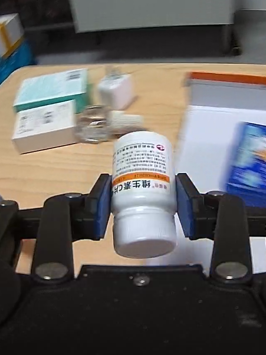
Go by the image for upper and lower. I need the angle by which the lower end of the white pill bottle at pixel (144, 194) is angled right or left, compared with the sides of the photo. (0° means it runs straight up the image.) right by 2 degrees
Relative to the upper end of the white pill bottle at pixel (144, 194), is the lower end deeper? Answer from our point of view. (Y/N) N
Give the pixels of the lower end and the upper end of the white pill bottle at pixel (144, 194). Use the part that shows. (146, 258) and (141, 130)
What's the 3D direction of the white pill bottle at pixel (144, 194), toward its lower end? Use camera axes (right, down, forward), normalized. (0.02, 0.92, -0.39)
